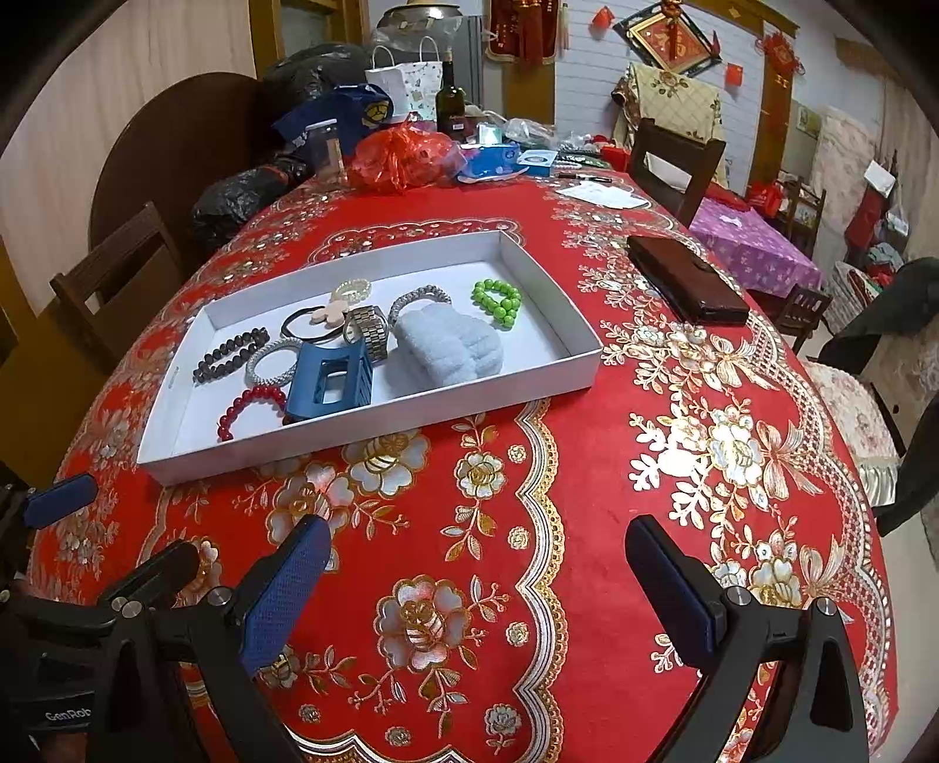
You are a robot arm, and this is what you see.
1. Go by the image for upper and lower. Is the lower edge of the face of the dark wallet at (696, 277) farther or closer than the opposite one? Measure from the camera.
closer
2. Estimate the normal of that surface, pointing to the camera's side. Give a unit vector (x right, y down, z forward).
[-0.06, -0.70, -0.71]
